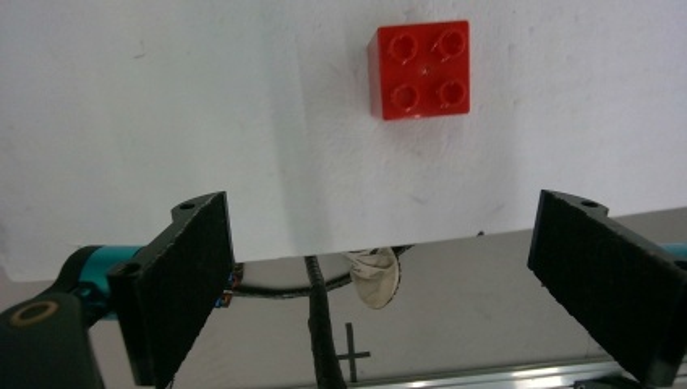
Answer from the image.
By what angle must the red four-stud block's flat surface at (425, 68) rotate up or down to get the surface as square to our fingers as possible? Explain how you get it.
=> Normal (right, down, forward): x=0.04, y=0.23, z=-0.97
Fingers: x=-0.01, y=-0.31, z=0.95
Result: Turn it 4° down.
